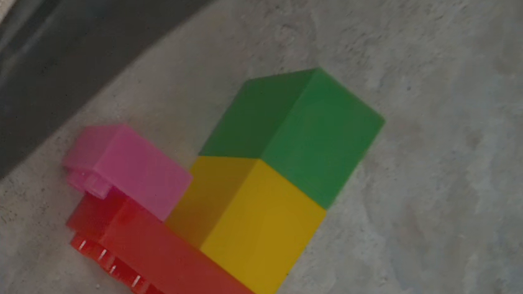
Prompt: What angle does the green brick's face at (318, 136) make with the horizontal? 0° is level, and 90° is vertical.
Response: 1°

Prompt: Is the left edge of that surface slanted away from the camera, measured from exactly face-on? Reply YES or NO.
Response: NO

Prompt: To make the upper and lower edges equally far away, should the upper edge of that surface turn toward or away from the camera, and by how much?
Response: Turn it toward the camera by 1°

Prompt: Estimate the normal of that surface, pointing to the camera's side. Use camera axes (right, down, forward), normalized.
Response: [0.67, 0.00, -0.75]

